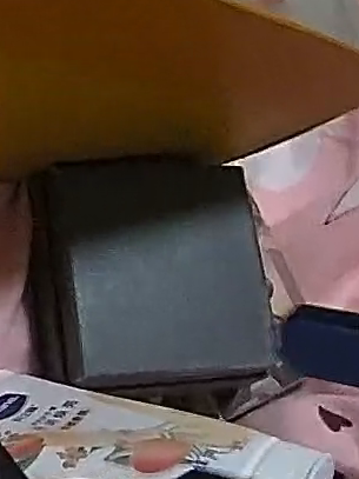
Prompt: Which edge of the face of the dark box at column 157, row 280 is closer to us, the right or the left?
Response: the left edge

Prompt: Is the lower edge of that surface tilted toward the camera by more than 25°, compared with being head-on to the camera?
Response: no

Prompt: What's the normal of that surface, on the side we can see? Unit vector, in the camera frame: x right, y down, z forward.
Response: x=0.37, y=-0.28, z=-0.88

